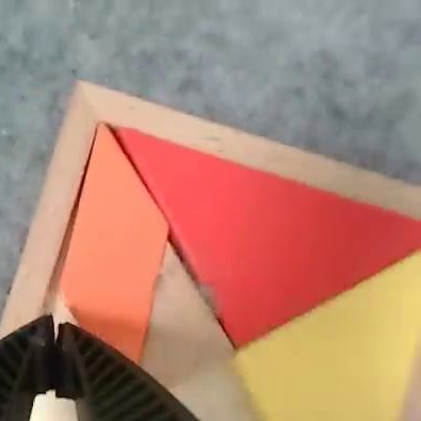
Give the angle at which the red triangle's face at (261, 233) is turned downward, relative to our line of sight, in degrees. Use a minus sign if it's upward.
-8
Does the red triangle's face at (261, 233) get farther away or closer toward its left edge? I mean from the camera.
Closer
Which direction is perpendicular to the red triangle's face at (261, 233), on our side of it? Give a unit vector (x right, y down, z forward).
[0.28, -0.17, -0.95]
